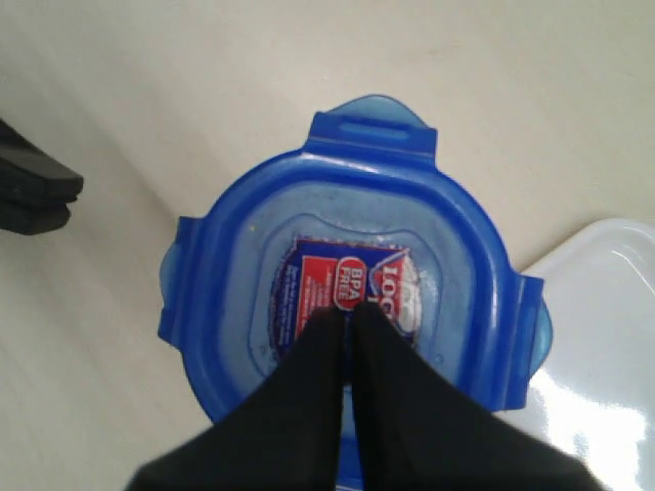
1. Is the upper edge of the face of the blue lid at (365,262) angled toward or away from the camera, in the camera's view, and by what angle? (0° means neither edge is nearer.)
Away by 1°.
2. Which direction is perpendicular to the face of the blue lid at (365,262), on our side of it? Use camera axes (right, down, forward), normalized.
(-0.05, -0.04, -1.00)
